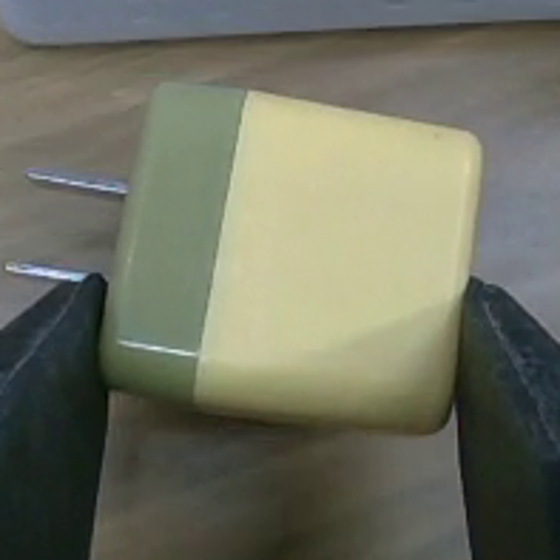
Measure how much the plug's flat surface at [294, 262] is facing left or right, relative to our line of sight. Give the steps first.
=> Normal (right, down, forward): [0.02, -0.19, -0.98]
Result: right by 2 degrees
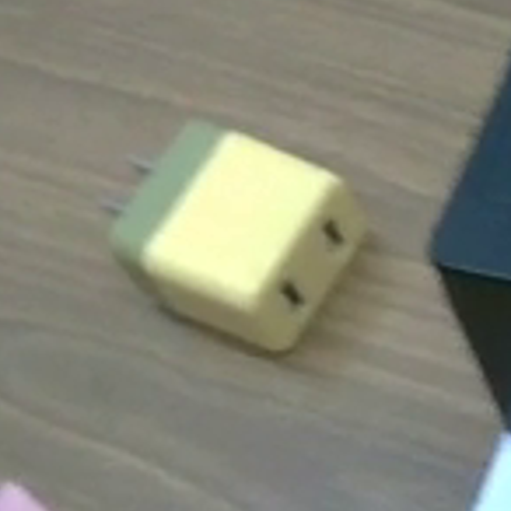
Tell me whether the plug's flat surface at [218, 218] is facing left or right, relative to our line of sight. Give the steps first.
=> Normal (right, down, forward): [-0.35, -0.52, -0.78]
Result: left
